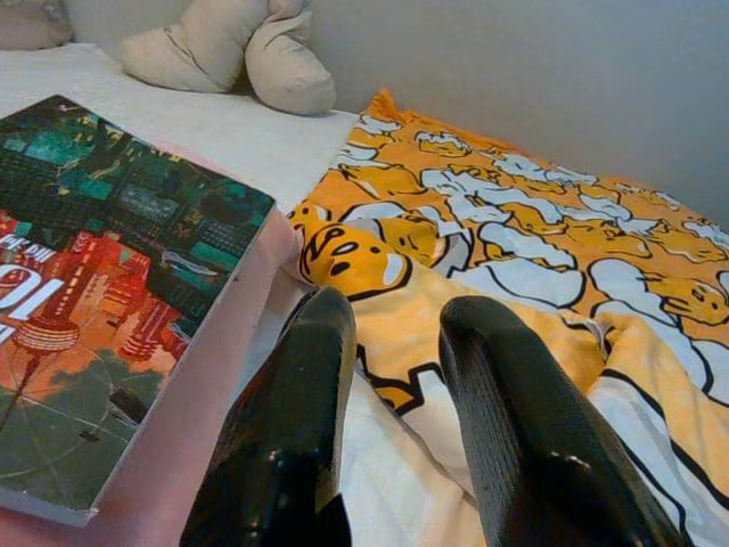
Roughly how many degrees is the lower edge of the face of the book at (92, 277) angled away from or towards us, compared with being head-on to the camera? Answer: 45 degrees towards us
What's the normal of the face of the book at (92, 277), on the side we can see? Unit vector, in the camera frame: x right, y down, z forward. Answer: [0.43, -0.70, -0.56]
